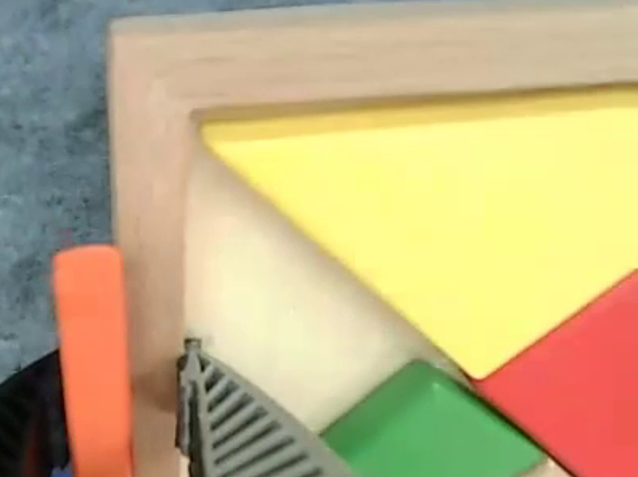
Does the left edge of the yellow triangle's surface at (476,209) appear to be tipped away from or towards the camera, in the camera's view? Towards
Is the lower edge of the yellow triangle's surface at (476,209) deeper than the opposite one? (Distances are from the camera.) Yes
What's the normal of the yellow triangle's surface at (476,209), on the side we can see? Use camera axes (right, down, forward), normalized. [0.22, 0.56, -0.80]
